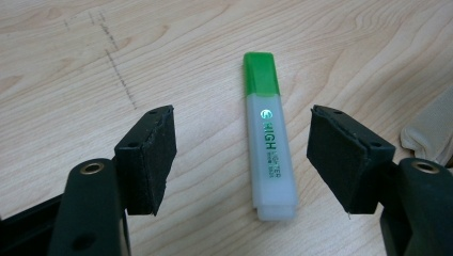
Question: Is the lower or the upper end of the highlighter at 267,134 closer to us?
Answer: the lower end

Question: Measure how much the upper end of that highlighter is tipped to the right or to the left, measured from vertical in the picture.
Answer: 7 degrees to the left

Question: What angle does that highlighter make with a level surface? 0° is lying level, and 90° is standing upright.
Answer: 2 degrees

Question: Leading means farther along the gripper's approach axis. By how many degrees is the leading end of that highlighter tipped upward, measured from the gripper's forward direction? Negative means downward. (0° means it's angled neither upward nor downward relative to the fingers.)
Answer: 45

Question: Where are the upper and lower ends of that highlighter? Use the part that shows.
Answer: 257,51 and 277,219

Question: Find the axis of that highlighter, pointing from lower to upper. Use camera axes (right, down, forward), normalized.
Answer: [-0.02, -0.89, 0.46]

